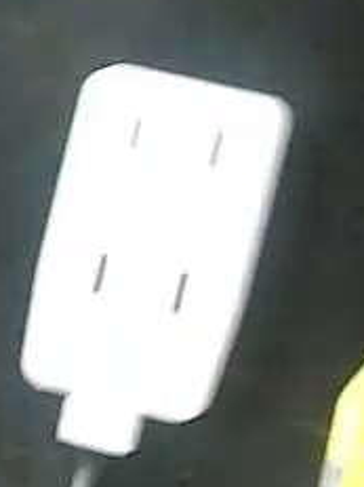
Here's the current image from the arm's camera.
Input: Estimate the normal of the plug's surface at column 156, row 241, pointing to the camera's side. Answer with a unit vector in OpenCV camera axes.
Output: x=0.07, y=-0.06, z=-1.00
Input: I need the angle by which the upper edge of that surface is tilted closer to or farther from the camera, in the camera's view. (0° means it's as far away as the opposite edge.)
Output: Farther from the camera by 4 degrees.
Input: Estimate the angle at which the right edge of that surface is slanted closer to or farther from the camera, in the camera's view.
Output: Farther from the camera by 3 degrees.
